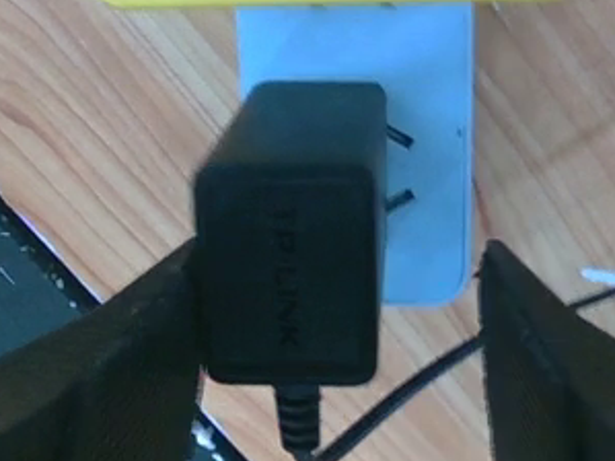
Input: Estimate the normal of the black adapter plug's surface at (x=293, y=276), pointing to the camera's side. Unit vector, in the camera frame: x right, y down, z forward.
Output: (-0.14, 0.39, -0.91)
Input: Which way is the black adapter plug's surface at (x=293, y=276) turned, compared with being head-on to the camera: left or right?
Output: Left
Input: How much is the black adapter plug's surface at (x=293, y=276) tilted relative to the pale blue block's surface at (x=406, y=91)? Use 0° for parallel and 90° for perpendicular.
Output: 1°
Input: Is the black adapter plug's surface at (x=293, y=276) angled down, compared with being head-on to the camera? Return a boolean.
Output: True
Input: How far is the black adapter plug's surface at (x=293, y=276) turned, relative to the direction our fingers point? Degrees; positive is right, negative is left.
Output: -4
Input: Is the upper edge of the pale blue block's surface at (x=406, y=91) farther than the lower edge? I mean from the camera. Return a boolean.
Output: False
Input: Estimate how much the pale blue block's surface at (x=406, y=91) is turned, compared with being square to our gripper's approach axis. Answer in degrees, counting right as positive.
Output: -3
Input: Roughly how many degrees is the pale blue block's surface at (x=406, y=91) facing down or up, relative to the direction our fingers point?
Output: Up by 31°
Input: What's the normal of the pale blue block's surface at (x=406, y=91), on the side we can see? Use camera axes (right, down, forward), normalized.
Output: (-0.13, 0.41, -0.91)
